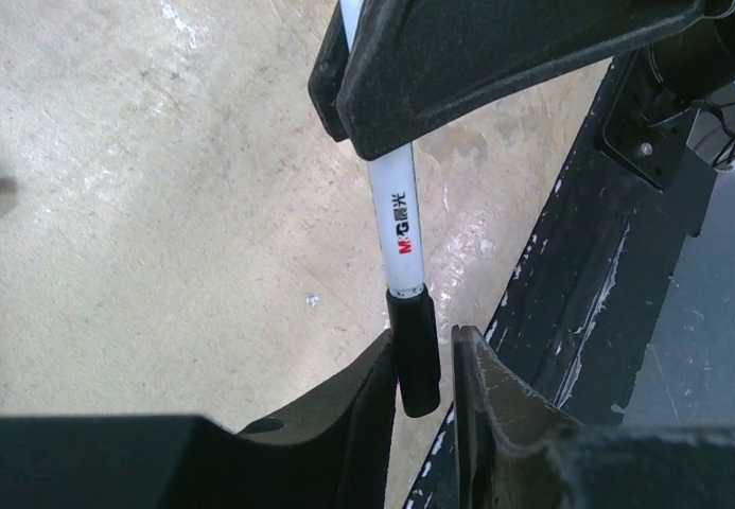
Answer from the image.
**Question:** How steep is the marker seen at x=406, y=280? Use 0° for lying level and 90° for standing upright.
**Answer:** 32°

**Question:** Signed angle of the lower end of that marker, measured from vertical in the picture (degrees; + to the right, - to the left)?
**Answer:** 9

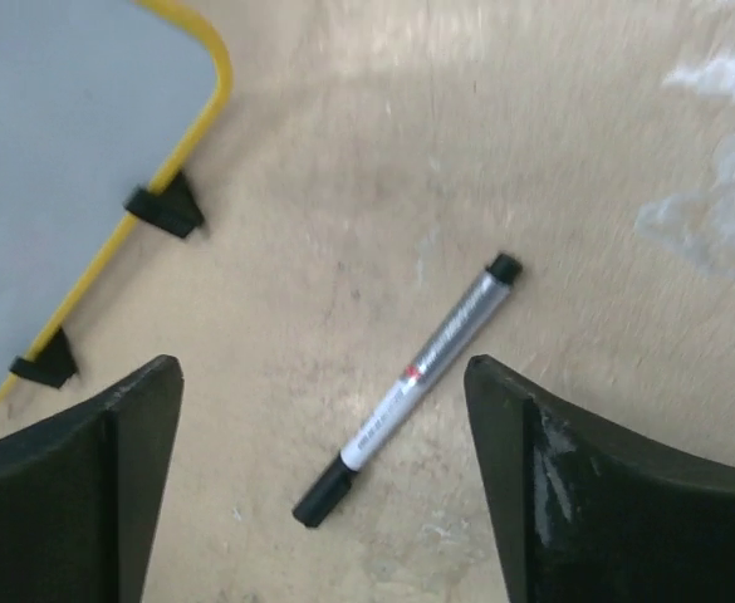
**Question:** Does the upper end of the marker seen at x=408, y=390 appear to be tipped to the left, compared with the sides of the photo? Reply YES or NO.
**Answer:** NO

